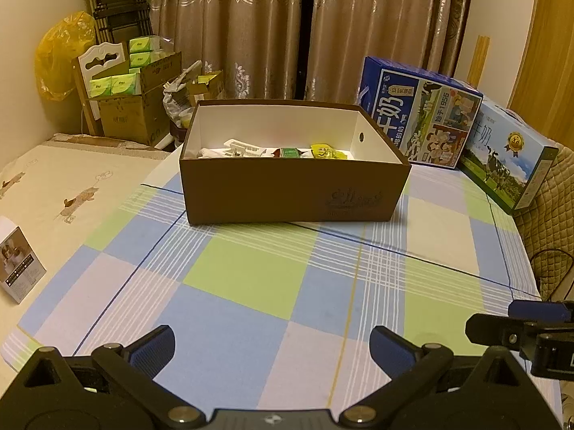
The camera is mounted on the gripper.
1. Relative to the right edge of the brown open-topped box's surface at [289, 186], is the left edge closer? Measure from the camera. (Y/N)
Y
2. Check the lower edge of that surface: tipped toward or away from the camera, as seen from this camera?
Away.
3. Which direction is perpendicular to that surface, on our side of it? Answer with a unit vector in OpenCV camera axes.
[0.13, 0.67, -0.73]
